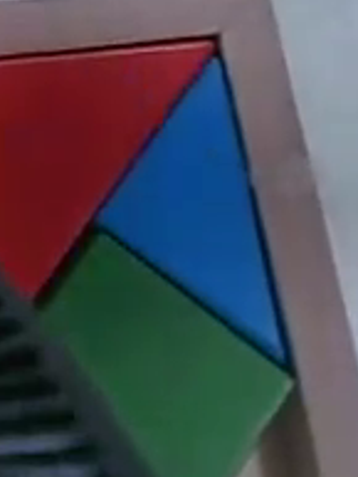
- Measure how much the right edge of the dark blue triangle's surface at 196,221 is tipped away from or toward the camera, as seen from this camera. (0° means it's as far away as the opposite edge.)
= Away by 26°
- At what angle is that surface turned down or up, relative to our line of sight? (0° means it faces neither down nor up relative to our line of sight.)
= Up by 5°
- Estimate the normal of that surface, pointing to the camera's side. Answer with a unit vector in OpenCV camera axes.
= x=0.43, y=-0.06, z=-0.90
